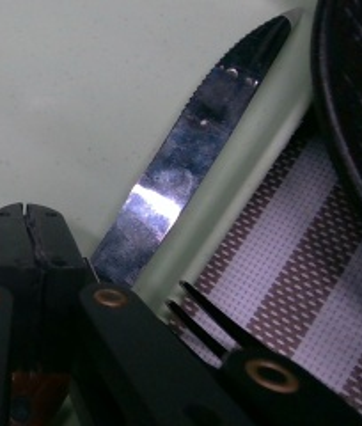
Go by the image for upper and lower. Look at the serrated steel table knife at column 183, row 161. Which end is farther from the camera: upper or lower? Upper.
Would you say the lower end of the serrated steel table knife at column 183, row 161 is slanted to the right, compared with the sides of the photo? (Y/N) N
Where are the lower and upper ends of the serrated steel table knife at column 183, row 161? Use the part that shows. column 107, row 277 and column 278, row 14
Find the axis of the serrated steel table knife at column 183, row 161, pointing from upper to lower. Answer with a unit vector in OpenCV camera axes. x=-0.45, y=0.78, z=-0.43
